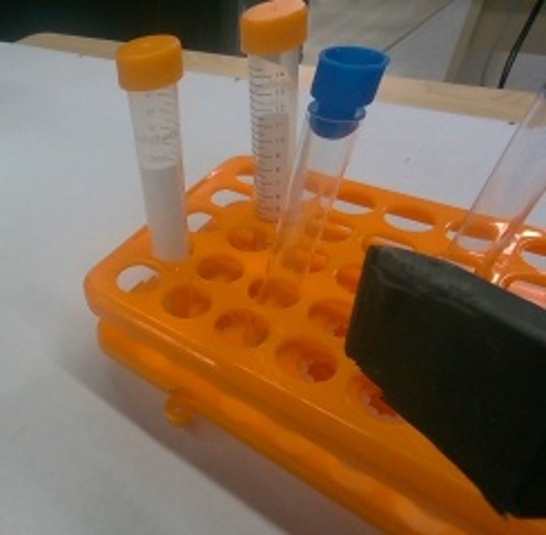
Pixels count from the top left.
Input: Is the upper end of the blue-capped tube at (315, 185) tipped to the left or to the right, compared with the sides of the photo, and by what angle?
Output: right by 17 deg
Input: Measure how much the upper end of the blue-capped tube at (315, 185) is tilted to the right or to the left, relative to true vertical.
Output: right by 5 deg
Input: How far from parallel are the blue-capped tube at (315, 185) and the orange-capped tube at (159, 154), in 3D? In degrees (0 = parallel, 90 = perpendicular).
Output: 9 deg
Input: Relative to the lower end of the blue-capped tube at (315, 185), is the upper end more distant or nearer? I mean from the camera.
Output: nearer
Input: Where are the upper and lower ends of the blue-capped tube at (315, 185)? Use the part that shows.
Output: (358, 47) and (277, 306)
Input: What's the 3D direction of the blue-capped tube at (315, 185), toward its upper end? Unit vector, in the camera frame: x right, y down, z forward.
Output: x=0.17, y=-0.68, z=-0.71
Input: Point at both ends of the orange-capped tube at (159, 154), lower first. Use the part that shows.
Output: (172, 262) and (146, 37)
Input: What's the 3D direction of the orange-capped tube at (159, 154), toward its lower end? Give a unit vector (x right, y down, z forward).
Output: x=-0.04, y=0.74, z=0.67
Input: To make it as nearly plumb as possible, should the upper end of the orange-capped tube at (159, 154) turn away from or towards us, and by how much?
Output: 0 deg
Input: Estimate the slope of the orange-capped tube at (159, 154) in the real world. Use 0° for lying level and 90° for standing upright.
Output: 86 deg
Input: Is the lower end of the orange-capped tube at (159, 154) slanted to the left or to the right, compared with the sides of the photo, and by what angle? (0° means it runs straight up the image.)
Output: right by 7 deg
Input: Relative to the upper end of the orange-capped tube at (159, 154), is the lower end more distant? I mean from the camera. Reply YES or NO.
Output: YES
